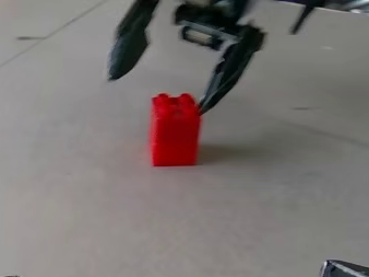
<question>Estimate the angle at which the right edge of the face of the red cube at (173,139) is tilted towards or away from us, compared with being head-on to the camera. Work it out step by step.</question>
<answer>Normal (right, down, forward): x=0.09, y=0.46, z=-0.88
Result: away from us by 4°</answer>
